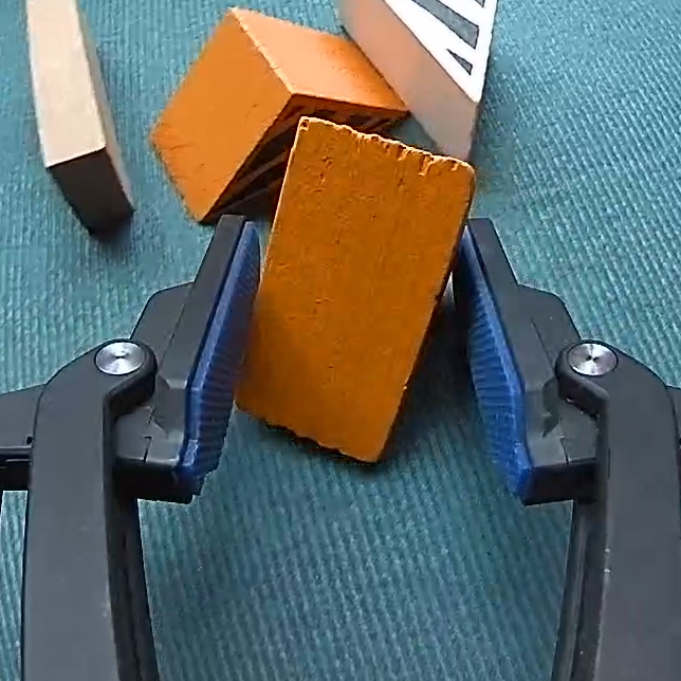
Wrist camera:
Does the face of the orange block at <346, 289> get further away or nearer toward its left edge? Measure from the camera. further away
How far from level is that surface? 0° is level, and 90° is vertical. 41 degrees
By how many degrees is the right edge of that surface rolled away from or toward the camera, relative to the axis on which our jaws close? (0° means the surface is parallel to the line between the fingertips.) 13 degrees toward
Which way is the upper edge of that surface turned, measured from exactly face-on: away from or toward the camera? toward
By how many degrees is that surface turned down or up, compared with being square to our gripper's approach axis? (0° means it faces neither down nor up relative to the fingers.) 15 degrees up
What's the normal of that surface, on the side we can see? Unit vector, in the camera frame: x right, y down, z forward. (-0.23, 0.41, -0.88)
